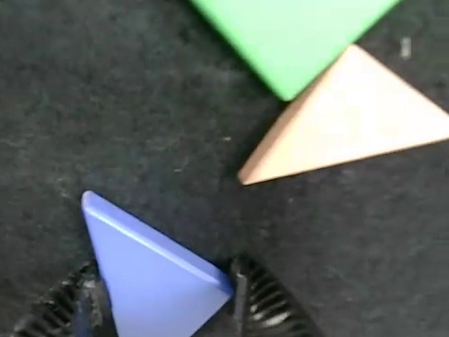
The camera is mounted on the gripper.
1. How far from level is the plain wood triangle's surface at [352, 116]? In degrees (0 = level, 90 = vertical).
2°
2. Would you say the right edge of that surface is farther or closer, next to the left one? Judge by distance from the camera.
farther
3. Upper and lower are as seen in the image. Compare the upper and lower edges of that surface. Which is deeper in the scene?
lower
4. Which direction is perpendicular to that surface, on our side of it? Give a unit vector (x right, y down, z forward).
(0.18, 0.37, -0.91)
